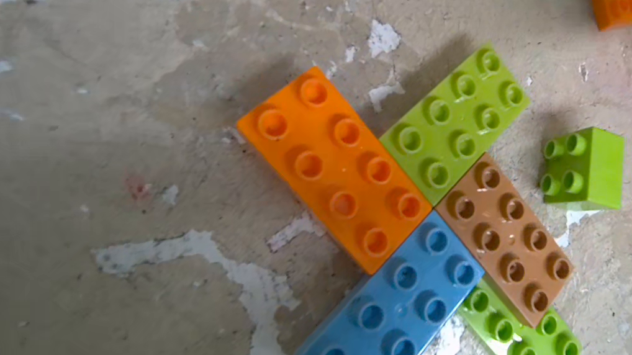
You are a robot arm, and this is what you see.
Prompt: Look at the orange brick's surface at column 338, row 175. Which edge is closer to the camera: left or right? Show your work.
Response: Normal (right, down, forward): x=0.16, y=-0.10, z=-0.98
Result: left

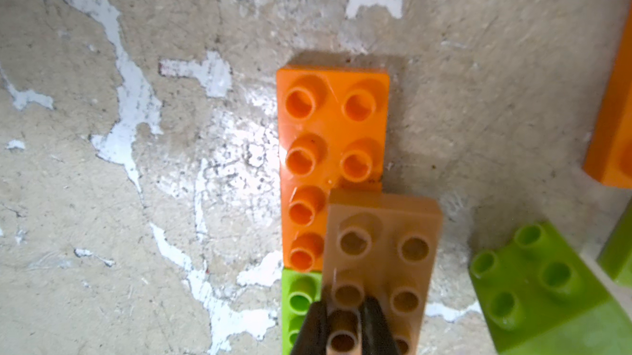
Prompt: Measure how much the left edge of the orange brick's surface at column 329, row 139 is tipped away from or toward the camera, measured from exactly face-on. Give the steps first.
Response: Normal (right, down, forward): x=-0.16, y=0.42, z=-0.89
Result: 8° away

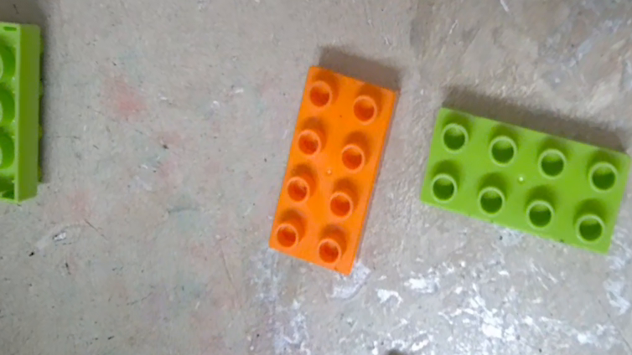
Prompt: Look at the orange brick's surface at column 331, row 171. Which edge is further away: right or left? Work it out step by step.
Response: Normal (right, down, forward): x=-0.35, y=0.18, z=-0.92
Result: left

